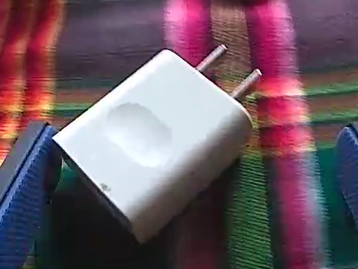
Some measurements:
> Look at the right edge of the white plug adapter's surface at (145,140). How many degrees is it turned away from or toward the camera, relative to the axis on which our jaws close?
2° away
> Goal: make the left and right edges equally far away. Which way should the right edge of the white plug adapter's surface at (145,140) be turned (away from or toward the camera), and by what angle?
turn it 3° away from the camera
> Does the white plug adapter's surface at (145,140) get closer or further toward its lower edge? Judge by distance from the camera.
closer
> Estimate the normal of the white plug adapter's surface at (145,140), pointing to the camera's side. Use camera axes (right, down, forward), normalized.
[0.01, -0.41, -0.91]
